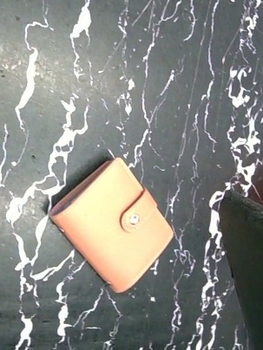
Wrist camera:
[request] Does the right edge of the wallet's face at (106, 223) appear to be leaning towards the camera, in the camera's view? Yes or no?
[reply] No.
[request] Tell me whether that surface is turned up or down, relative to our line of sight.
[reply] Down.
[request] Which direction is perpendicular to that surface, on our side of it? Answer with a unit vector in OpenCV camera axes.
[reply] (0.55, 0.16, -0.82)
